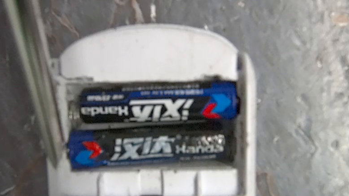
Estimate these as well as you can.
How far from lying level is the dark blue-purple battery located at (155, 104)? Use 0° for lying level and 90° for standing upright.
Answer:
2°.
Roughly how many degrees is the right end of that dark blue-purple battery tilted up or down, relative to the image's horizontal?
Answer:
3° up.
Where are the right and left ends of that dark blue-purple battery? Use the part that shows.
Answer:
(238, 100) and (73, 108)
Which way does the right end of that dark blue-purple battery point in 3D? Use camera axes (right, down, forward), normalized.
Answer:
x=1.00, y=-0.04, z=0.02
